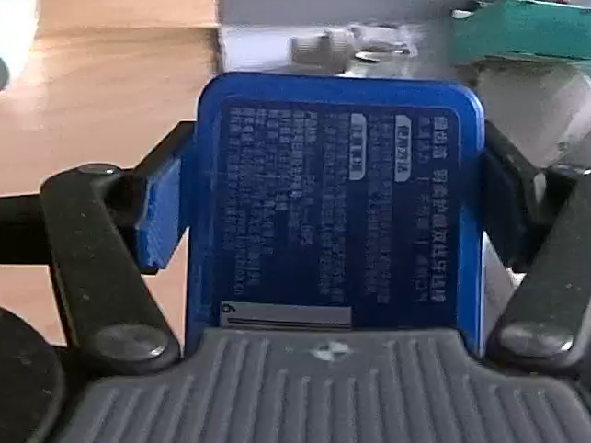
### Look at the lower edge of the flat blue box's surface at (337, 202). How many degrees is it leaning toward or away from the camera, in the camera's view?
Toward by 3°.

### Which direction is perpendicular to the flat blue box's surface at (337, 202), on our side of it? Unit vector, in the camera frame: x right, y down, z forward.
x=-0.04, y=-0.02, z=-1.00

